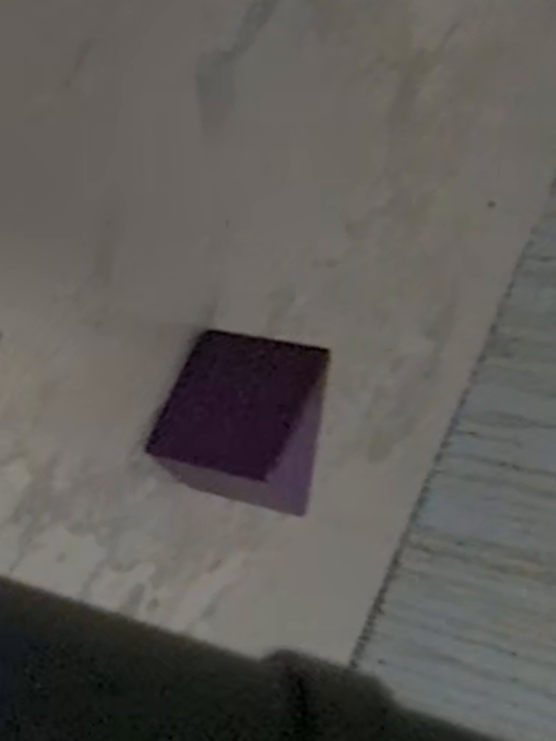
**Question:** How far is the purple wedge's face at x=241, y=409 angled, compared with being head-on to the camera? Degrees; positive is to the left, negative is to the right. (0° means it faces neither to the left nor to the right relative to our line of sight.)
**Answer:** 12

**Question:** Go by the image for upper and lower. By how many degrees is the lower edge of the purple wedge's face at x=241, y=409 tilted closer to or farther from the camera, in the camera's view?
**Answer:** 18° closer to the camera

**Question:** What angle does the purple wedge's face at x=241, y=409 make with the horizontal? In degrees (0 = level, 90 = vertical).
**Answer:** 89°

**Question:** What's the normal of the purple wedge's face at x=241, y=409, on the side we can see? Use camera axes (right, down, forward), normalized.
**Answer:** [-0.19, -0.31, -0.93]

